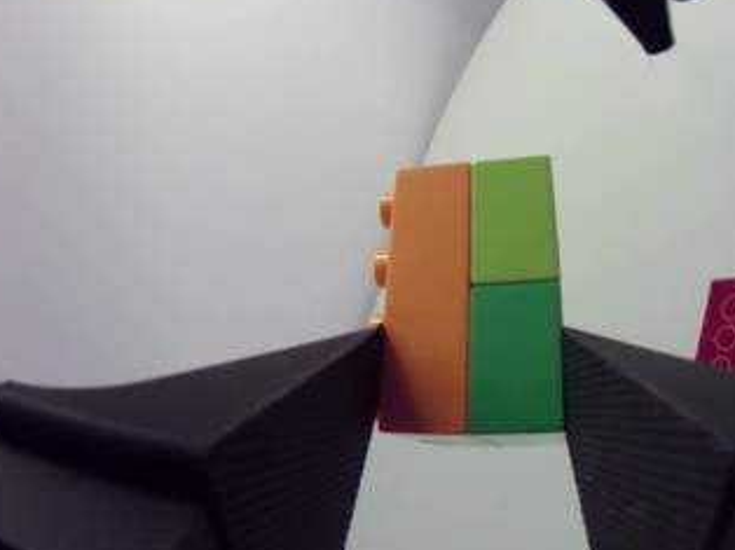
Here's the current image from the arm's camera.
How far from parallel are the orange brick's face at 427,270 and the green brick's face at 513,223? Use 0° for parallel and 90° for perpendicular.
0 degrees.
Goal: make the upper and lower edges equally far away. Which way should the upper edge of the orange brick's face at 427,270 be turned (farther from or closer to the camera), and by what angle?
Turn it closer to the camera by 17 degrees.
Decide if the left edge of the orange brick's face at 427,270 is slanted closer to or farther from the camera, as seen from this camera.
Farther from the camera.
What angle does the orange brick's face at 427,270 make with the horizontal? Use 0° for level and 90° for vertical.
50 degrees.
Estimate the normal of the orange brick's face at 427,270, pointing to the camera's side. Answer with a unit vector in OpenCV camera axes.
x=-0.33, y=-0.28, z=-0.90
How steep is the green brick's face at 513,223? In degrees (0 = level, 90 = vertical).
50 degrees.
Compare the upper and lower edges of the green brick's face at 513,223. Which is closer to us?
The lower edge.
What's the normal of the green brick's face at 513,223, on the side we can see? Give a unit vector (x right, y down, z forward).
x=-0.33, y=-0.28, z=-0.90
